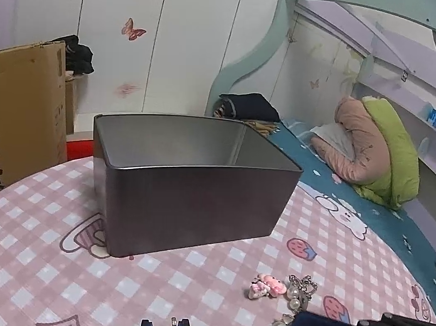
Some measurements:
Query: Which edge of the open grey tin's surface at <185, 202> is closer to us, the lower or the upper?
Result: the upper edge
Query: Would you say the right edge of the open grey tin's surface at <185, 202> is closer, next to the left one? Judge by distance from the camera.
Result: no
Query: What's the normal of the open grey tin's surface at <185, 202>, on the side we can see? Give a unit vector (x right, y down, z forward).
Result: x=0.44, y=0.50, z=-0.75
